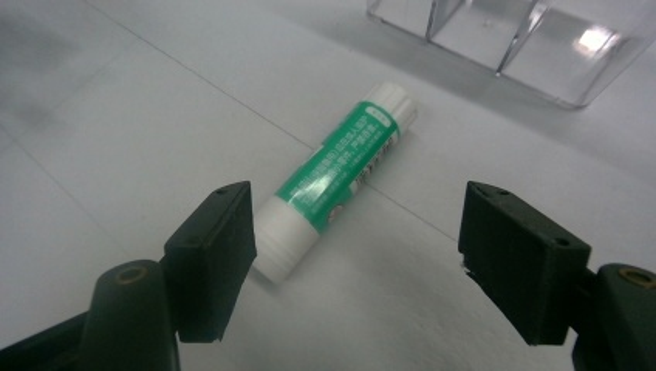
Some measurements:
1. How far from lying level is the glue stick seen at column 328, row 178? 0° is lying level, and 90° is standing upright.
1°.
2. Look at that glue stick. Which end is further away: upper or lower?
Upper.
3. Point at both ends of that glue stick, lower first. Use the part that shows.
column 254, row 266 and column 403, row 89
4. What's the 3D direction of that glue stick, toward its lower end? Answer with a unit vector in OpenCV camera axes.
(-0.62, 0.75, -0.24)
